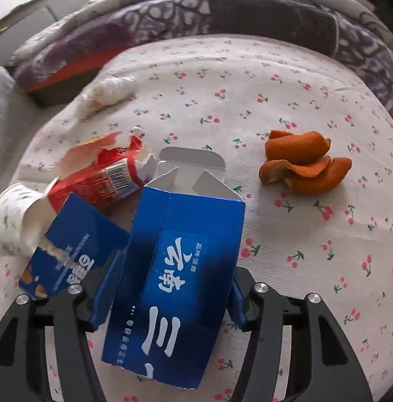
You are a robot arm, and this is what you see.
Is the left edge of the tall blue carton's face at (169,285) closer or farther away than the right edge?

farther away

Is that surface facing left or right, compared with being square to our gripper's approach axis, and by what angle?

left by 15°

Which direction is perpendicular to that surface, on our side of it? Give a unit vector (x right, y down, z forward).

(-0.07, -0.33, -0.94)

